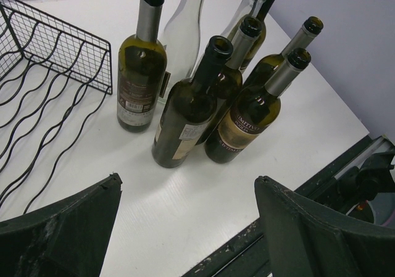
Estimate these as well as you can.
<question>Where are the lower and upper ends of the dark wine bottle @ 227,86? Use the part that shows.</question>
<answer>206,147 and 252,16</answer>
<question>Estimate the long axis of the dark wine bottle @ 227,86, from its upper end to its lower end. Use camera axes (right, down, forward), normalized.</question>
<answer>x=-0.17, y=0.59, z=0.79</answer>
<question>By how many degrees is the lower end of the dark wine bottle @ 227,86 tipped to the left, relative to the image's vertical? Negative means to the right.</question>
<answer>19</answer>
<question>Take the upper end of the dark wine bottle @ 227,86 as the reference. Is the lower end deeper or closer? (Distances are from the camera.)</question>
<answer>deeper</answer>
